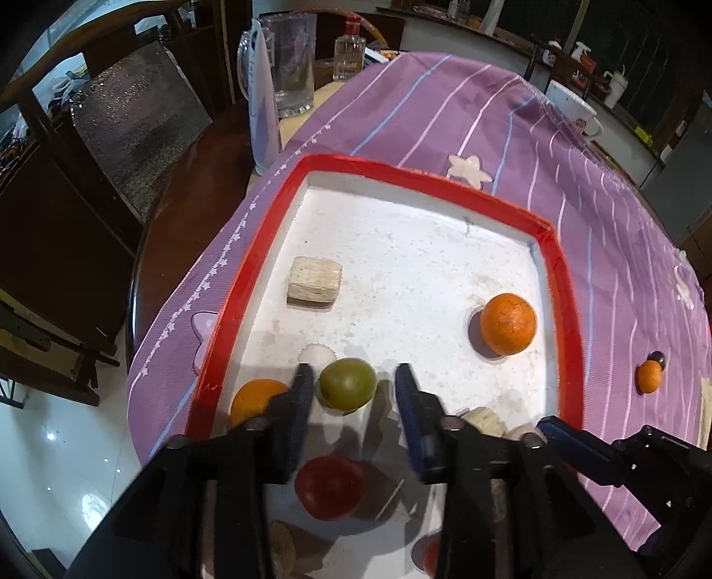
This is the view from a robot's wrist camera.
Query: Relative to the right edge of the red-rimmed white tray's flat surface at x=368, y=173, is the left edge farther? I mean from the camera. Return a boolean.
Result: false
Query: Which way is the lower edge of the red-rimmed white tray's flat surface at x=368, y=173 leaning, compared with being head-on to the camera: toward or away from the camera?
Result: toward the camera
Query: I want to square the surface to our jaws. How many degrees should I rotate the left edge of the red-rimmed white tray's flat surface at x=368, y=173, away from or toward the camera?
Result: turn it away from the camera by 3°
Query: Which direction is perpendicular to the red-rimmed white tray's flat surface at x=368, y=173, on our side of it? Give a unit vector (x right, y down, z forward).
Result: (0.07, -0.43, -0.90)
